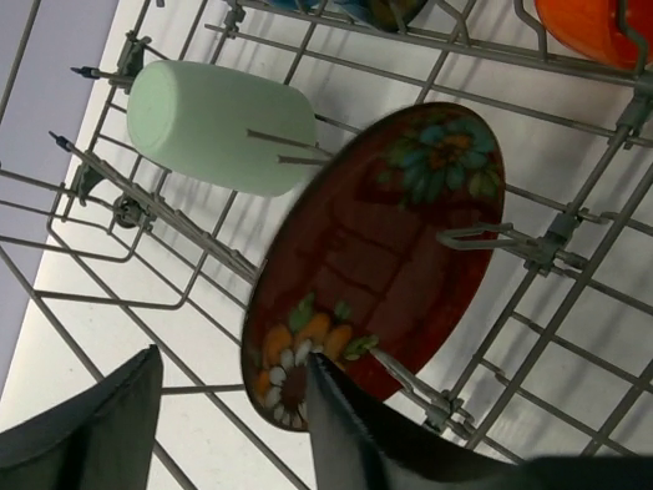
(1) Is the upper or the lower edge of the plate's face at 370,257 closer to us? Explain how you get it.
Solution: Normal (right, down, forward): [0.55, 0.37, -0.75]
Result: Upper.
